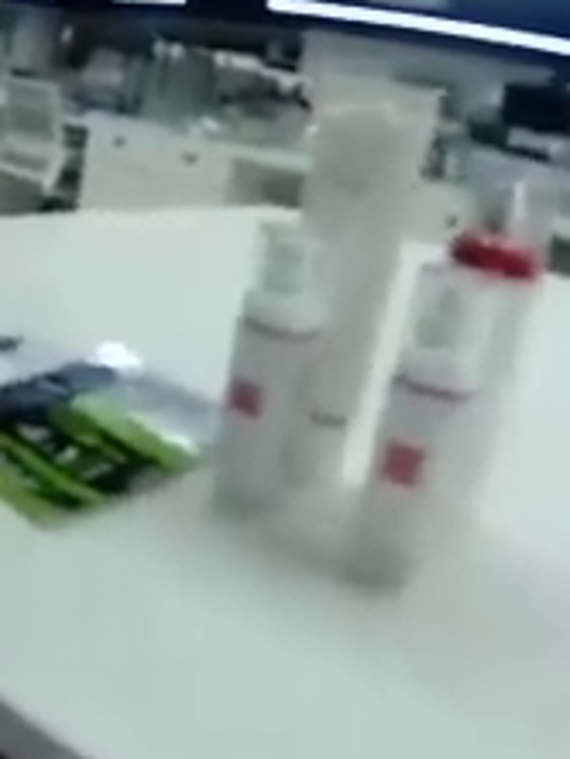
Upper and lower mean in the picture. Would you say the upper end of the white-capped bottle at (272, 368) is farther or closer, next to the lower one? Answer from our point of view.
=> Closer.
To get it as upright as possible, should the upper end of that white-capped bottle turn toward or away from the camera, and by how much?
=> Turn it toward the camera by 3°.
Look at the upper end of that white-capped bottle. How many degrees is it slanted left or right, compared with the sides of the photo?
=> Right by 10°.
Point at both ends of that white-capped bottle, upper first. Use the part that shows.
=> (298, 223) and (245, 512)
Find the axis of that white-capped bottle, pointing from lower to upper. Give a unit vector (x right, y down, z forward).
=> x=0.17, y=-0.94, z=-0.29
